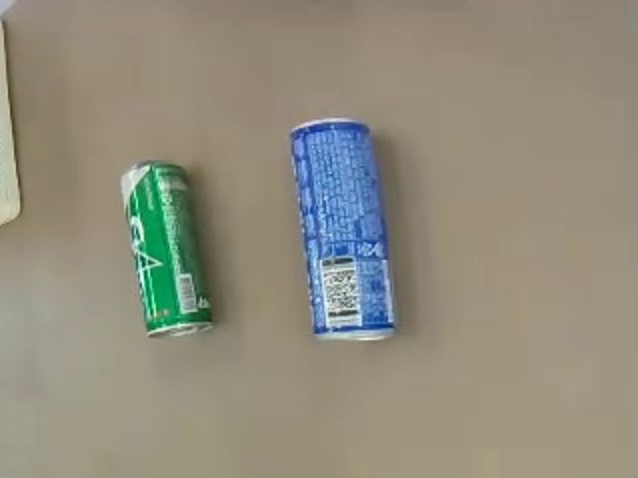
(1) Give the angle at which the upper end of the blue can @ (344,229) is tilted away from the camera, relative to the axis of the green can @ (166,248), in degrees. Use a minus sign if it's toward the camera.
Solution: -2
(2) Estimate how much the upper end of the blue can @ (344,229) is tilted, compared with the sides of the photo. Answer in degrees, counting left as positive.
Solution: 8
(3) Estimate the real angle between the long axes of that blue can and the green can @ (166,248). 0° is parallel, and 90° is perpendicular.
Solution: 3 degrees
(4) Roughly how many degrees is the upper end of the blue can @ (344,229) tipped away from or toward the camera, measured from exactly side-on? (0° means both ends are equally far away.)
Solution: 9 degrees away from the camera
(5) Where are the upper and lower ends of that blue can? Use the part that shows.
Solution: (326,119) and (357,340)
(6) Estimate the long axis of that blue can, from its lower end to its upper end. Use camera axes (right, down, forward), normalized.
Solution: (-0.12, -0.98, 0.15)
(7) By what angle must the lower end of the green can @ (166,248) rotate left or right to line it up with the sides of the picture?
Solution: Turn it 9 degrees left
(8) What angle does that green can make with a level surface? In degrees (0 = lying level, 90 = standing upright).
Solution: 0 degrees
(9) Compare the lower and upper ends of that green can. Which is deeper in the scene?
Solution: The upper end
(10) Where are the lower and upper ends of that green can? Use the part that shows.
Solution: (179,334) and (152,162)
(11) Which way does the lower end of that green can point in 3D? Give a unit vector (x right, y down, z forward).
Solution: (0.15, 0.97, -0.18)
